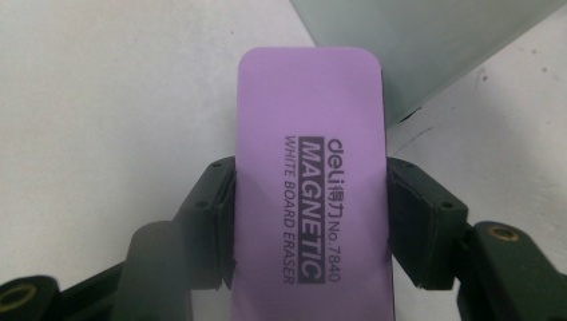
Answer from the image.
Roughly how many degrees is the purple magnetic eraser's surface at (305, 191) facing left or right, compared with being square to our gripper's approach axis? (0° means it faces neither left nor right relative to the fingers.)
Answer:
left by 4 deg
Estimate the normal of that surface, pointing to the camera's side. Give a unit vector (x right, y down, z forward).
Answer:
[-0.05, -0.13, -0.99]
